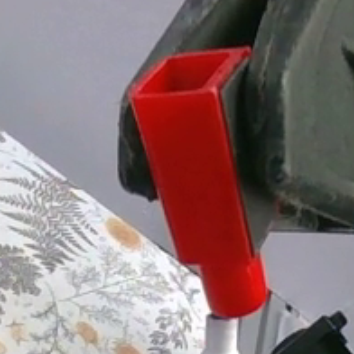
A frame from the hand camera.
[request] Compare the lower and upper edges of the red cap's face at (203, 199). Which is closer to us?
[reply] upper
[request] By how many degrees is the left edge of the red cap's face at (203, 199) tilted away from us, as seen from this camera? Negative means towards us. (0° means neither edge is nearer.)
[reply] 18
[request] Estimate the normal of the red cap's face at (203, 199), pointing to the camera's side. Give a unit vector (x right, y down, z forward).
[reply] [-0.29, 0.49, -0.82]
